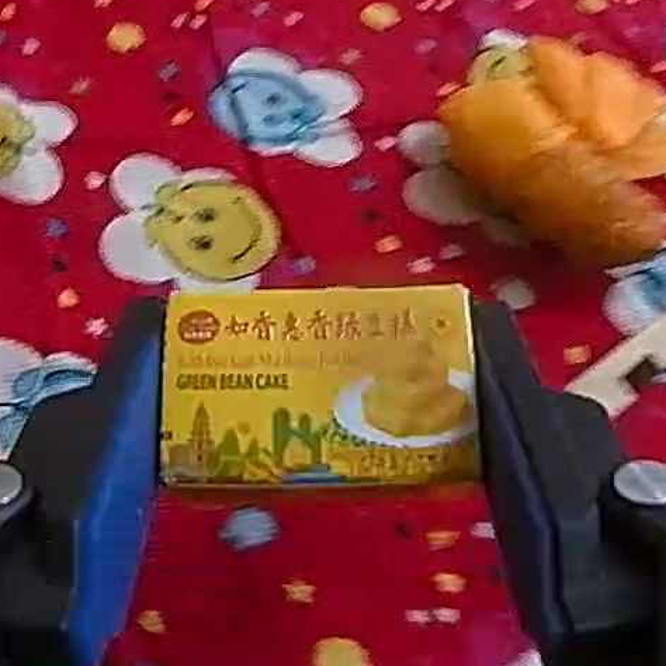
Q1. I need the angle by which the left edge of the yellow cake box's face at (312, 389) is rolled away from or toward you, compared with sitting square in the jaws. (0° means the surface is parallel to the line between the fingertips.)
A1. 1 degree away from me

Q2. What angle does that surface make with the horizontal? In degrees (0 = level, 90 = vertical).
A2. 10 degrees

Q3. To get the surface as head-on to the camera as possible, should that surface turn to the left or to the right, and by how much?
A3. Turn it 1 degree to the right

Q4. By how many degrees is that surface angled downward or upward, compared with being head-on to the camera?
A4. 19 degrees upward

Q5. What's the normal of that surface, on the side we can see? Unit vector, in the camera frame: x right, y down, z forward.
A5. [0.00, -0.39, -0.92]

